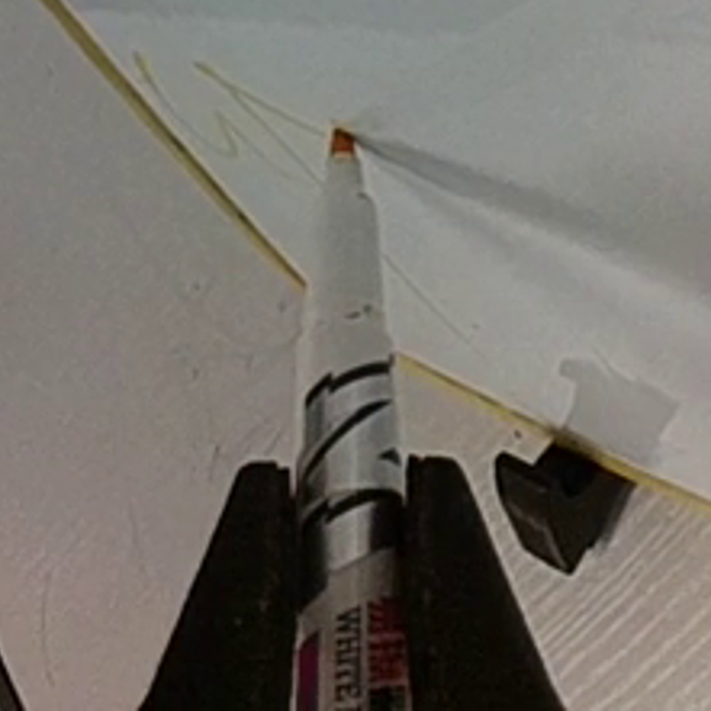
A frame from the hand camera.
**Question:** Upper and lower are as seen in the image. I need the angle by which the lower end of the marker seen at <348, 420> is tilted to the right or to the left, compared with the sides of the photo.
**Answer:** 0 degrees

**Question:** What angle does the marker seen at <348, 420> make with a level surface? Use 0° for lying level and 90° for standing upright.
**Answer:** 28 degrees

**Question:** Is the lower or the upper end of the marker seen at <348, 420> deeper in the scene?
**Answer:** Upper

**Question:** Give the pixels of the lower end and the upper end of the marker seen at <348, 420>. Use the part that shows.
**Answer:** <350, 710> and <347, 130>

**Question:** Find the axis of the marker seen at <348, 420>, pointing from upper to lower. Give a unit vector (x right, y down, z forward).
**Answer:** (0.01, 0.68, -0.73)

